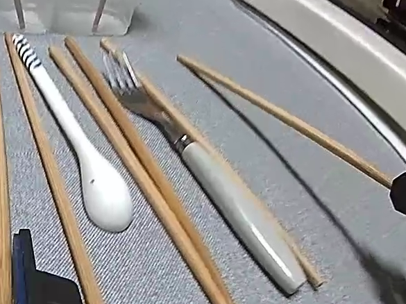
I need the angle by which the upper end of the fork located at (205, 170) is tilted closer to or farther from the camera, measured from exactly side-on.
farther from the camera by 37°
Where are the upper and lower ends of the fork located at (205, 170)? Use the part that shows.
(99, 58) and (301, 287)
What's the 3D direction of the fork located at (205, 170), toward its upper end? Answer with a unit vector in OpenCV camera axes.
[-0.58, -0.59, 0.56]
